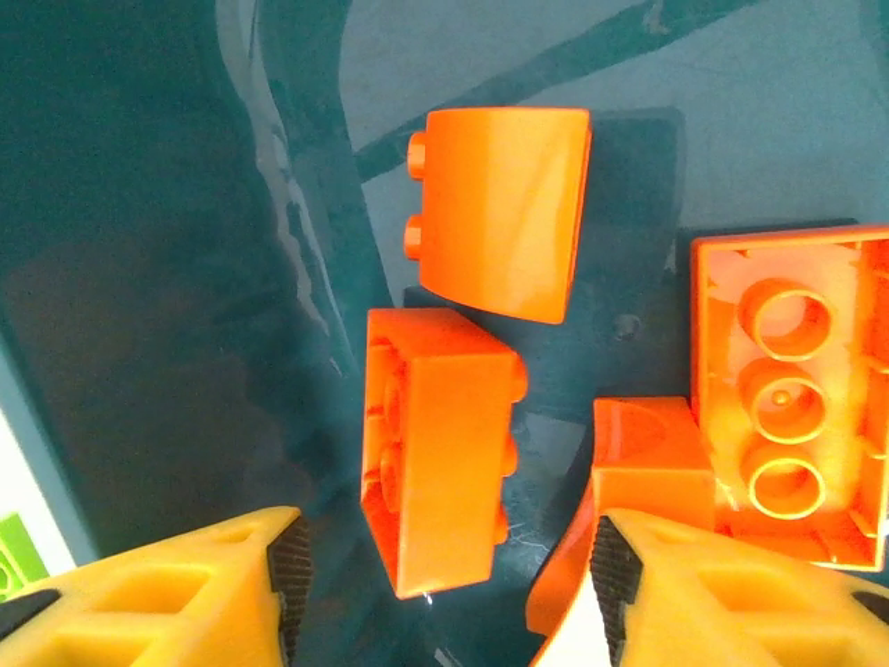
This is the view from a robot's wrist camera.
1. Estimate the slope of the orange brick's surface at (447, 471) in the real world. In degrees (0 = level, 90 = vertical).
26°
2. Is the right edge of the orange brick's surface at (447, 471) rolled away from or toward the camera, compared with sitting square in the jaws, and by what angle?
Away by 12°
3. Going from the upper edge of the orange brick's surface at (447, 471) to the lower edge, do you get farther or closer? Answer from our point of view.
Farther
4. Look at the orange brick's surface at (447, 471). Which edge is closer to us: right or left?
Left
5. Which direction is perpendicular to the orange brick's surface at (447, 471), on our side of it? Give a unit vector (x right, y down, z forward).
(0.19, 0.27, -0.94)
